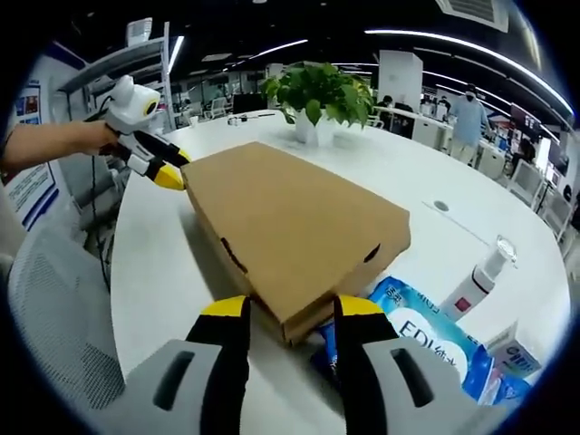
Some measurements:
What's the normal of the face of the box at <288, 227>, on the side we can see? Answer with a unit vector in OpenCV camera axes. [-0.02, -0.78, -0.63]
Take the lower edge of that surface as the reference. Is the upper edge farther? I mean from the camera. Yes
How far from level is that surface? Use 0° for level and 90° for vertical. 0°
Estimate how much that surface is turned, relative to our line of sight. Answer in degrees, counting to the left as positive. 2
